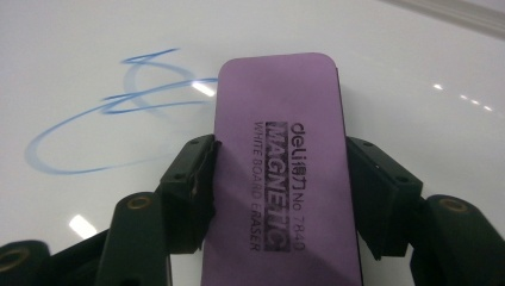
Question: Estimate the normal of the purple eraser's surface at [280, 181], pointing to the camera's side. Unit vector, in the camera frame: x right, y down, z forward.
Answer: [-0.12, -0.29, -0.95]

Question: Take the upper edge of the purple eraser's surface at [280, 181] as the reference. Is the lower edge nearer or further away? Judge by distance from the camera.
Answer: nearer

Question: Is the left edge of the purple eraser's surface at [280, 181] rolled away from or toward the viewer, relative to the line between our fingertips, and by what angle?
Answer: 7 degrees away from the viewer

